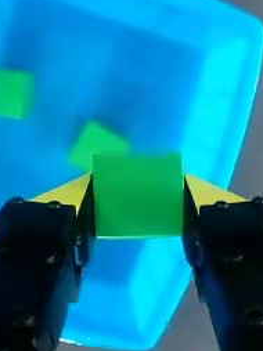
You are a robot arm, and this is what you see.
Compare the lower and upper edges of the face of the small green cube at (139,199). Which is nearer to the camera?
upper

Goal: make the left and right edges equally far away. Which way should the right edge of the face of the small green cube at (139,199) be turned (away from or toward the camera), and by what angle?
turn it away from the camera by 1 degree

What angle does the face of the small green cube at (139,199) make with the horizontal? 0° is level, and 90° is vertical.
13 degrees

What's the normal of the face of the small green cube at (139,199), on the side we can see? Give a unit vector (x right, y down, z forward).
(-0.04, 0.08, -1.00)

